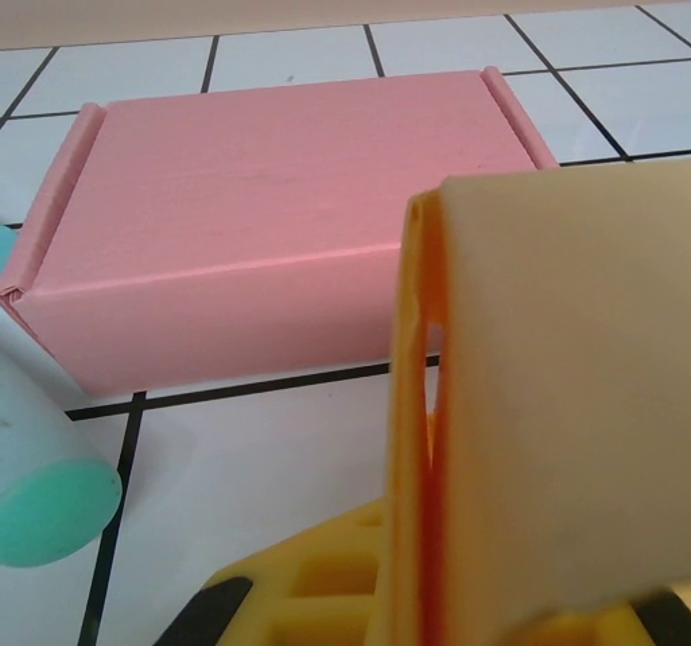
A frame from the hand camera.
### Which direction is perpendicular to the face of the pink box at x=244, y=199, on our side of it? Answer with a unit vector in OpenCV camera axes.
(-0.12, -0.66, -0.74)

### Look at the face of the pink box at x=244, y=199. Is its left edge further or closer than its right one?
Further.

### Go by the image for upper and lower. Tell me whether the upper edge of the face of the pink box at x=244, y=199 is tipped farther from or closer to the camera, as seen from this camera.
Farther from the camera.

